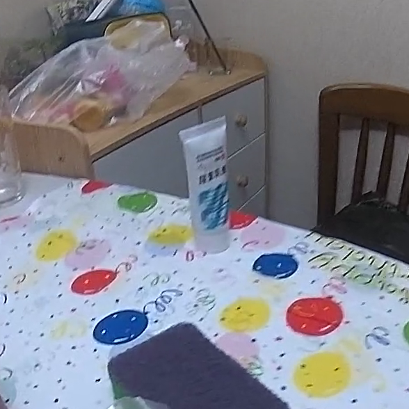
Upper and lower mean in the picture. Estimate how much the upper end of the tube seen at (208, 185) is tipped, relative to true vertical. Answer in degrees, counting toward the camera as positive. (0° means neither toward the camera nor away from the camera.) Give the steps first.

Ends: upper (202, 117); lower (213, 253)
Axis, lower to upper (right, down, forward): [-0.06, -0.93, -0.36]
Up: [-0.04, -0.89, -0.45]
Result: -6

